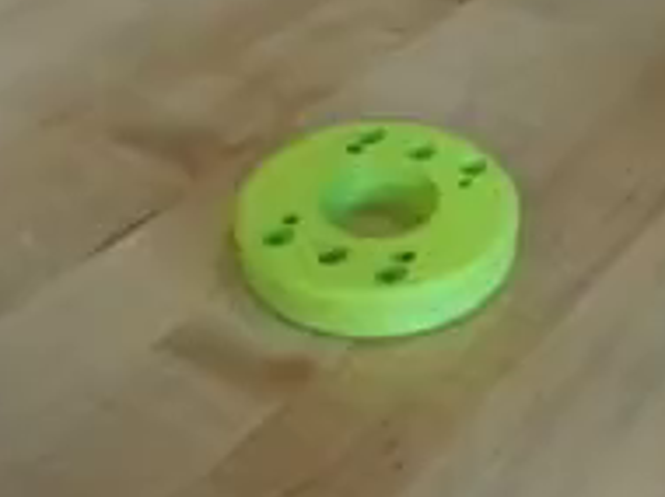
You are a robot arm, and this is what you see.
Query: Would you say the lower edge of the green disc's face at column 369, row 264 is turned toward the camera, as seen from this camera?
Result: Yes
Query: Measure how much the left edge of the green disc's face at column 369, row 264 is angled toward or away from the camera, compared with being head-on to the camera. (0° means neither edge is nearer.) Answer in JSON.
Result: {"direction": "away", "degrees": 7}
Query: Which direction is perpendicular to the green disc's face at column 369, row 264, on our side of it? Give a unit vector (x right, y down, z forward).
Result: (-0.10, -0.73, -0.68)
